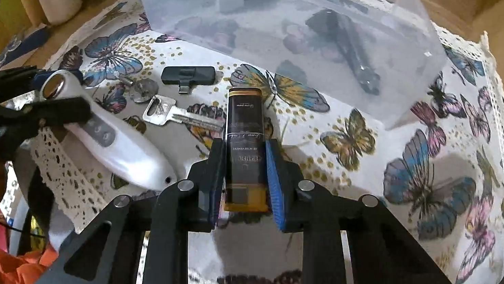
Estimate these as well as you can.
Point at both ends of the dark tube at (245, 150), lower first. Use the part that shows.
(244, 213) and (245, 86)
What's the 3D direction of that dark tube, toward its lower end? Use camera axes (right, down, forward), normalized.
x=0.01, y=0.92, z=-0.40
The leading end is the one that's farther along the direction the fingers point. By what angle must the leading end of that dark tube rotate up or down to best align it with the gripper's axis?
Turn it 39° down
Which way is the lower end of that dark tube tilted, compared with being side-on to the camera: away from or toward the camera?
Toward the camera
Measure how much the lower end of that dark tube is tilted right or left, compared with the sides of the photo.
0°
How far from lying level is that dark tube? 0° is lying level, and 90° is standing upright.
2°
